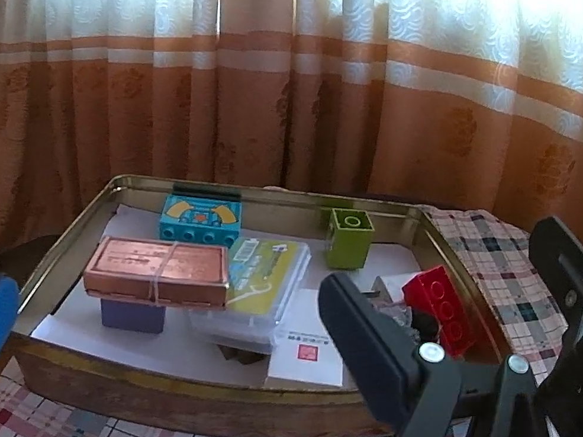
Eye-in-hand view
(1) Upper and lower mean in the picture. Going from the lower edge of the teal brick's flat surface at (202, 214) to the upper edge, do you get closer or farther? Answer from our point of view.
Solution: Farther.
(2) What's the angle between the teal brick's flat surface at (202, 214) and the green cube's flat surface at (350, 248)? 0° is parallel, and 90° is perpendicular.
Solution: 83 degrees.
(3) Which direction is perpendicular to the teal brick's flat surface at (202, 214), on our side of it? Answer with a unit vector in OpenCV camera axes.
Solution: (0.20, -0.79, -0.58)
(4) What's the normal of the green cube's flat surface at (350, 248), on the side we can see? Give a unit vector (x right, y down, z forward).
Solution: (0.03, 0.50, -0.87)
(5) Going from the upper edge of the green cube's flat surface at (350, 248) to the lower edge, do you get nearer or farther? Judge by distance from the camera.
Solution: Farther.
